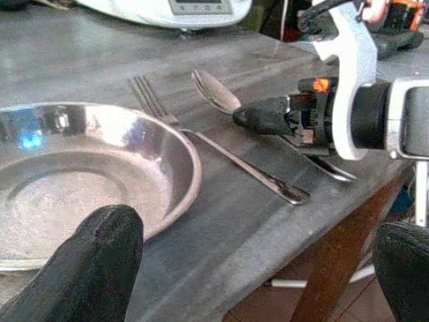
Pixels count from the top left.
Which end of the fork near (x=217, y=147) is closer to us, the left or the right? right
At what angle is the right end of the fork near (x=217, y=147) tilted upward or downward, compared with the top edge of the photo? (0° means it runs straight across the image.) 32° down
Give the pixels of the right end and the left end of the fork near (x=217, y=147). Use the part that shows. (x=305, y=203) and (x=123, y=88)
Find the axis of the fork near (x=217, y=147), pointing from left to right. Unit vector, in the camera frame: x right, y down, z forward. [0.68, 0.45, -0.58]
